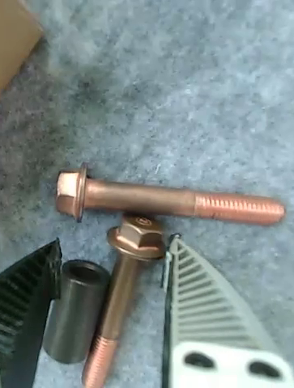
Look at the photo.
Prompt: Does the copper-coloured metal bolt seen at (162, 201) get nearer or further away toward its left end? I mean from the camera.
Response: Nearer.

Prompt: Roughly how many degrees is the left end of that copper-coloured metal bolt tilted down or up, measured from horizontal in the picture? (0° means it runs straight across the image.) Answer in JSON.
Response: {"direction": "up", "degrees": 6}

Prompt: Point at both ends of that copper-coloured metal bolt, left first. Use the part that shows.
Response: (56, 190) and (284, 213)

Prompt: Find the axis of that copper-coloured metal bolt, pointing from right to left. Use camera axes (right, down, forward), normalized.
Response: (-0.99, -0.10, -0.11)

